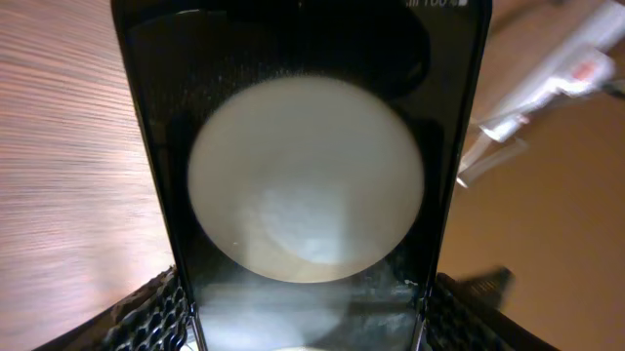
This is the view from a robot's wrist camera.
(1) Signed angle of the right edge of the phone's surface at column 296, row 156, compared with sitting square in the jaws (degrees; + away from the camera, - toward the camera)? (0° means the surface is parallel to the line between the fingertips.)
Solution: 1
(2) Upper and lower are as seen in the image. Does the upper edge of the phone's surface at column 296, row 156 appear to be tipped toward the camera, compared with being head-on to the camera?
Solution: Yes.
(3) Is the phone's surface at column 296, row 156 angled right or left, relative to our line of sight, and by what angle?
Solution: 2° left.
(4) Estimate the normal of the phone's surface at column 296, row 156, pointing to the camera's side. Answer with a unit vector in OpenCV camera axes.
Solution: (0.01, 0.36, -0.93)
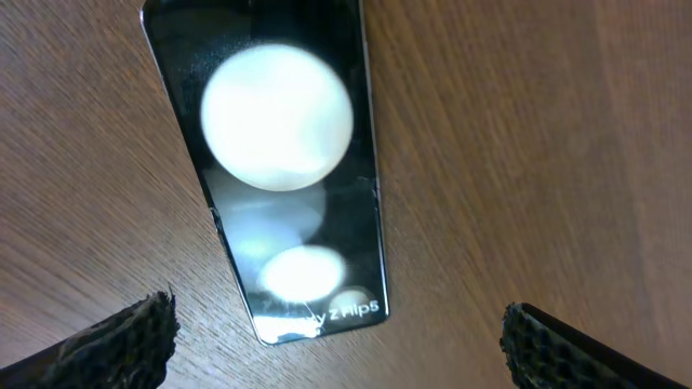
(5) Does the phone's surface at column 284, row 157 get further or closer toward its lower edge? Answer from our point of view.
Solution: Further.
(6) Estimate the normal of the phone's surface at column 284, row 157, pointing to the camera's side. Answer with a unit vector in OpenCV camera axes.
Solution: (0.15, 0.44, -0.89)
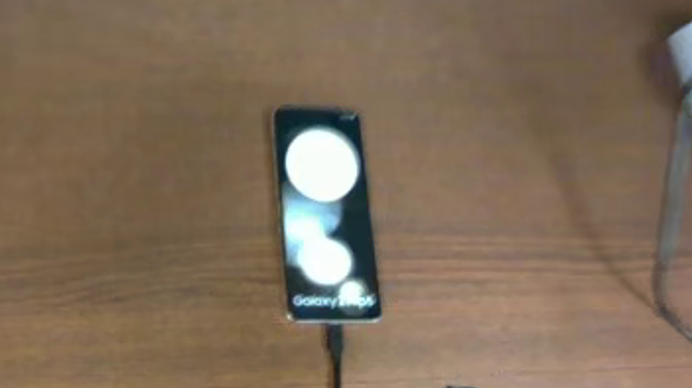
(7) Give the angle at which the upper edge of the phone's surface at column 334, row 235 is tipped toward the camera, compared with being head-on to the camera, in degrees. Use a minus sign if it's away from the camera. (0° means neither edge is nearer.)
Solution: -14
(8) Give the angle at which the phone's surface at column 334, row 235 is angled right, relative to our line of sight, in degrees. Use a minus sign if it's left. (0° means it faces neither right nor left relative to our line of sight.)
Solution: 23
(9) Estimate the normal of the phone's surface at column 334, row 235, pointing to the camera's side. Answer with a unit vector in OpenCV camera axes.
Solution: (0.39, -0.28, -0.88)
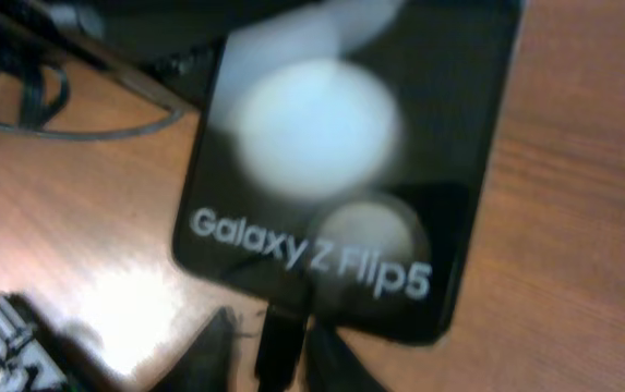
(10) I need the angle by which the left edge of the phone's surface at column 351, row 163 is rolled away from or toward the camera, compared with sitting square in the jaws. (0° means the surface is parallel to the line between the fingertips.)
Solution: 18° away.
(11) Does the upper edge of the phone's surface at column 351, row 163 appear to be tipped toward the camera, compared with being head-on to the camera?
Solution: No.
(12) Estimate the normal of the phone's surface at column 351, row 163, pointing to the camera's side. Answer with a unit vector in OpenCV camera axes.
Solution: (-0.20, -0.13, -0.97)
